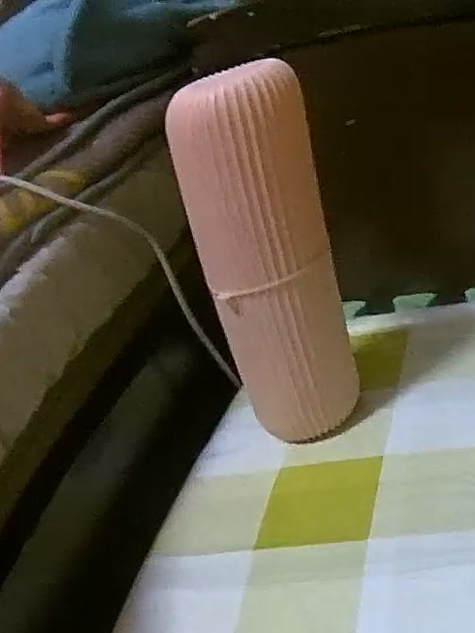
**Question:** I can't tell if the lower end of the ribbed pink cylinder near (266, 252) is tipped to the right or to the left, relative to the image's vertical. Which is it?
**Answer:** right

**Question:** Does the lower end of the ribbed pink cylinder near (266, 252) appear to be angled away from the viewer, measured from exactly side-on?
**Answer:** yes

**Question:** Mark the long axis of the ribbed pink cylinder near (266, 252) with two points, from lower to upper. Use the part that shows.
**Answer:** (320, 436) and (226, 70)

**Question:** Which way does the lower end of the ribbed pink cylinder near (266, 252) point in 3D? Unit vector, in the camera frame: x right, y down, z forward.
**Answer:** x=0.32, y=0.85, z=0.42

